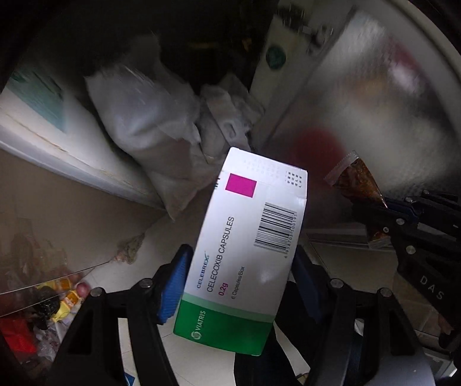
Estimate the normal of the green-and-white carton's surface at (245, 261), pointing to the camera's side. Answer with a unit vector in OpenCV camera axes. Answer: x=-0.01, y=-0.35, z=-0.94
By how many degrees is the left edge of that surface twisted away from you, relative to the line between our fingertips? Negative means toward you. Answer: -1
